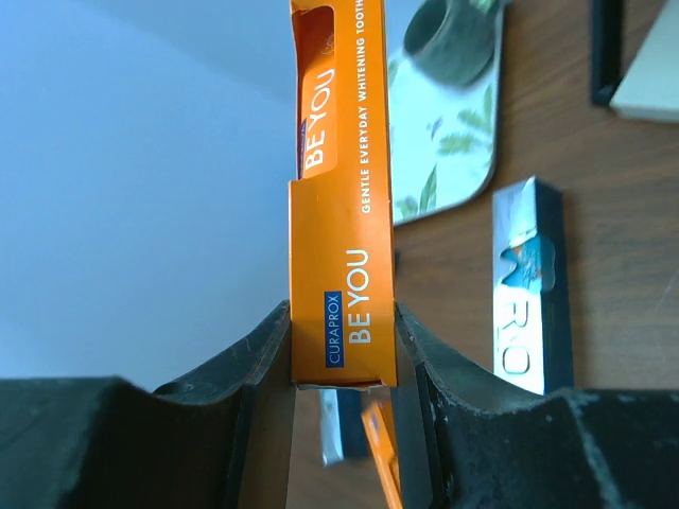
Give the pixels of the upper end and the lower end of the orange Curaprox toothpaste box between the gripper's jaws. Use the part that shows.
(334, 0) and (341, 388)
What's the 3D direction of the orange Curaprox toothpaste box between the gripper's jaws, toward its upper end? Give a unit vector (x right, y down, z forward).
[-0.02, -0.97, 0.23]
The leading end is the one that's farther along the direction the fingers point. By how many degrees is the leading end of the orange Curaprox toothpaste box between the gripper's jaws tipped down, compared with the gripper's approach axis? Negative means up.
-27
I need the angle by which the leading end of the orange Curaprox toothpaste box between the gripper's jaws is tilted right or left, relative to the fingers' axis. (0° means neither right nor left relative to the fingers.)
left by 1°
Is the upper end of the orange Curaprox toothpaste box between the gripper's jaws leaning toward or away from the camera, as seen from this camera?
away
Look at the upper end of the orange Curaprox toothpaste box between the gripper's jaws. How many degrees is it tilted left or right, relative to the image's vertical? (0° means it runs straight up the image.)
left by 1°
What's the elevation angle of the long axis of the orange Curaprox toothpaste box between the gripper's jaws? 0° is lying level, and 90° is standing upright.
7°
